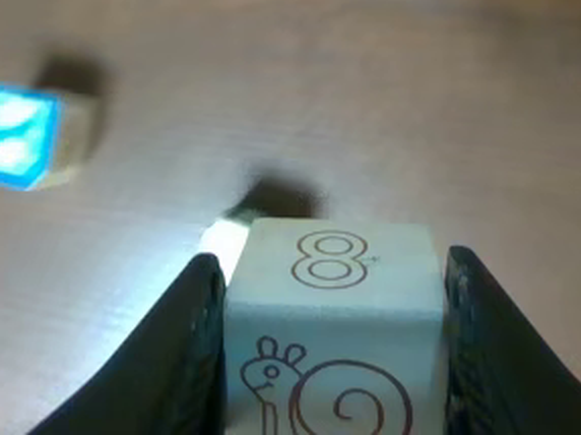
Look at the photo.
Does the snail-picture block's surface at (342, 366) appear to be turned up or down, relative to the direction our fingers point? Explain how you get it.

Normal (right, down, forward): x=-0.05, y=0.36, z=-0.93
Fingers: x=0.05, y=-0.61, z=0.79
Result: up

